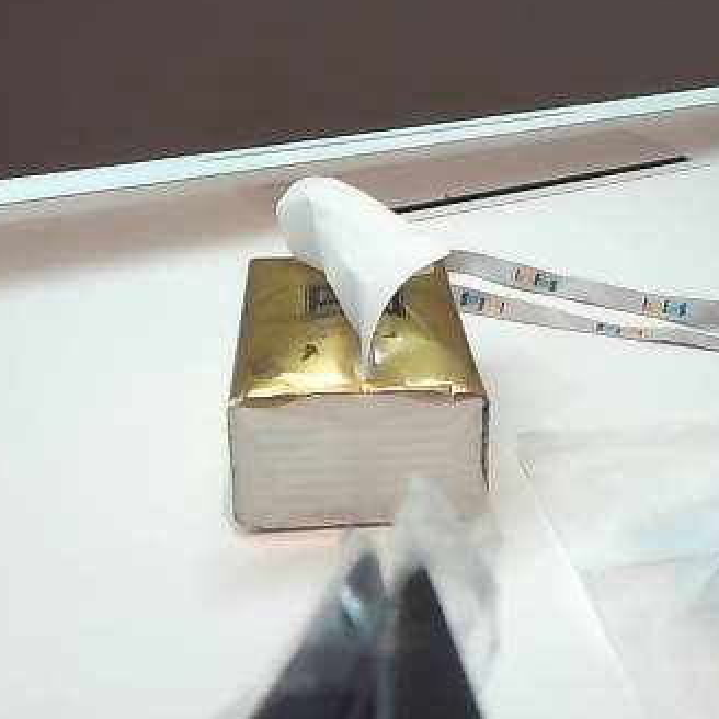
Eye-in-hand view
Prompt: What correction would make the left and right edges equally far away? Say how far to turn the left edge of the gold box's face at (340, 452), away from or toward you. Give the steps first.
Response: Normal (right, down, forward): x=0.06, y=0.46, z=-0.89
Result: turn it 3 degrees away from me

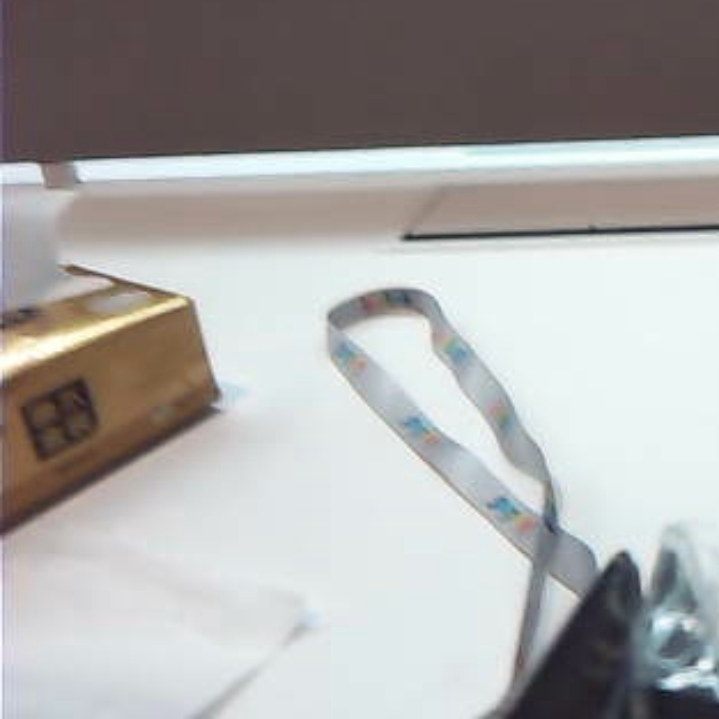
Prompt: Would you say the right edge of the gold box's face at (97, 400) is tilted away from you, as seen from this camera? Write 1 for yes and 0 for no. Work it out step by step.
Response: Normal (right, down, forward): x=0.64, y=0.16, z=-0.75
Result: 1

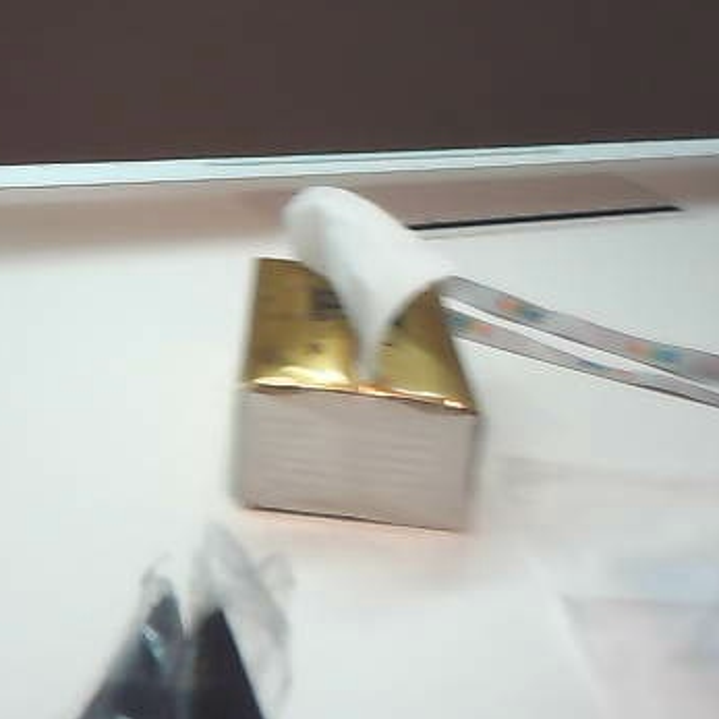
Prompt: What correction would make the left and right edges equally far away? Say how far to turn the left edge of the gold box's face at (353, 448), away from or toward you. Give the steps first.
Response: Normal (right, down, forward): x=0.06, y=0.45, z=-0.89
Result: turn it 3 degrees away from me

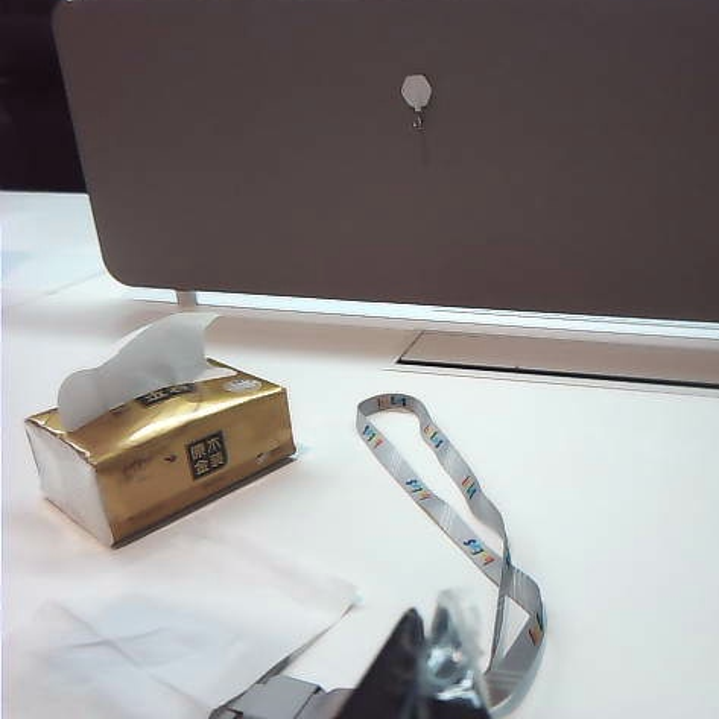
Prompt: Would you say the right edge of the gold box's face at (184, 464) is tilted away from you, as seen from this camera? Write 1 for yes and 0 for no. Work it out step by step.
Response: Normal (right, down, forward): x=0.67, y=0.15, z=-0.73
Result: 1

